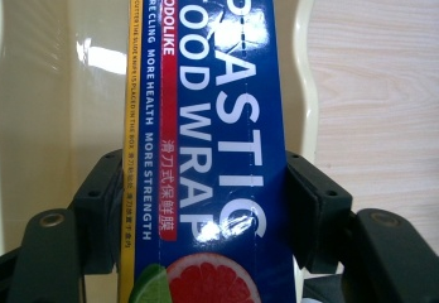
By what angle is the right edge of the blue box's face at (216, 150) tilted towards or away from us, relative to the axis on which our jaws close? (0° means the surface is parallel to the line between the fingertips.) Away by 4°.
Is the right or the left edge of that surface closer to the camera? Left.
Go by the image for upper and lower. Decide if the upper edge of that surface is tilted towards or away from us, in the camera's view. Away.
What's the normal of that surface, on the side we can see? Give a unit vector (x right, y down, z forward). (0.23, -0.22, -0.95)
